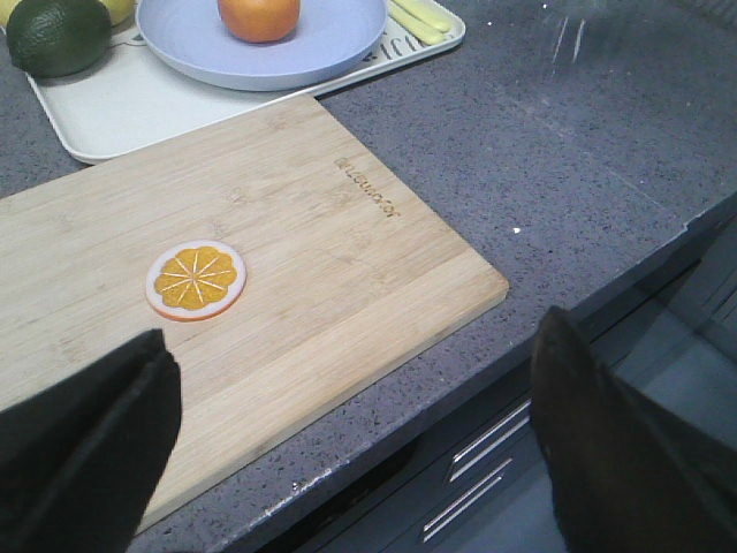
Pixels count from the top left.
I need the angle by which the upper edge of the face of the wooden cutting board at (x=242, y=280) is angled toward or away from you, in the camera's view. away by 37°
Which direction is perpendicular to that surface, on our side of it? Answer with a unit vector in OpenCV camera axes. [0.05, -0.61, -0.79]
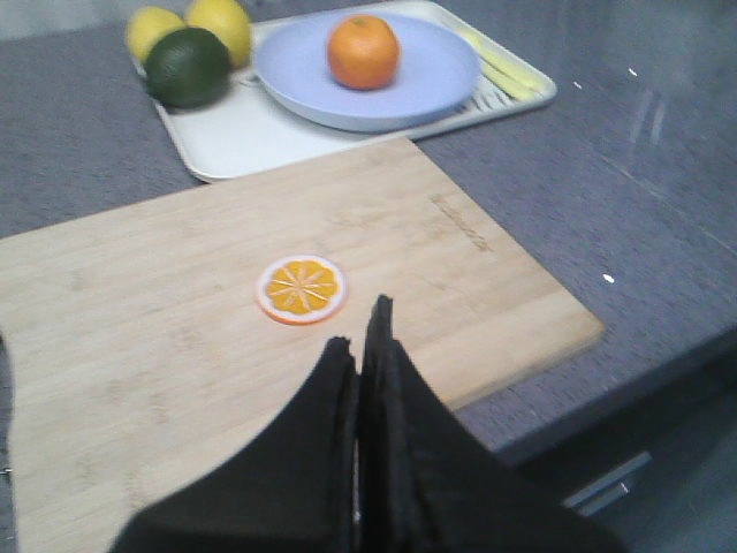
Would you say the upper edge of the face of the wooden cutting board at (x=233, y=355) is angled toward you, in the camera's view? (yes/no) no
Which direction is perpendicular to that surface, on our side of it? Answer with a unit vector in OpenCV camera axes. [0.04, -0.69, -0.72]
